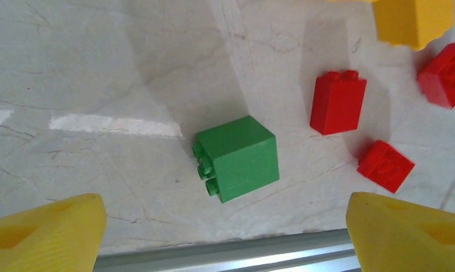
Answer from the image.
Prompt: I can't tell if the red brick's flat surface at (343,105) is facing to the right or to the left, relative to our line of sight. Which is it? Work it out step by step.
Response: Normal (right, down, forward): x=0.37, y=0.44, z=-0.82
Result: Right.

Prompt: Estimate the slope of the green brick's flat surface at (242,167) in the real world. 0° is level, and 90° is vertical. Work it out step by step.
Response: Normal (right, down, forward): x=0.39, y=0.41, z=-0.82
Up: x=0.38, y=0.43, z=-0.82
Result: 1°.

